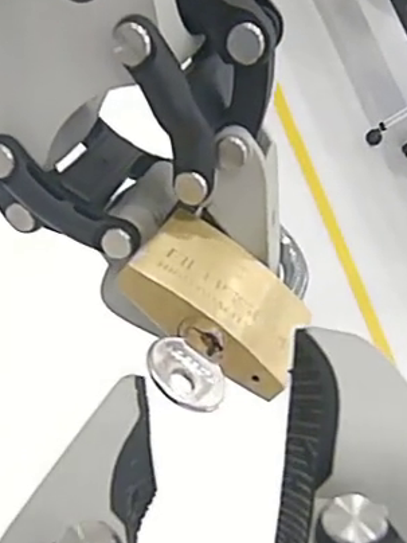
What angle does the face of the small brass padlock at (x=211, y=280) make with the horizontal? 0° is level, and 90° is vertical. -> 23 deg
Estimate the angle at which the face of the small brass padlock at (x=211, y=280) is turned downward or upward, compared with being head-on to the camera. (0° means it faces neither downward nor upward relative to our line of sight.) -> 29 deg up
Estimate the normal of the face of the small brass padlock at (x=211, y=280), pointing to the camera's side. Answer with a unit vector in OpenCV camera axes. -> (0.30, -0.48, -0.83)
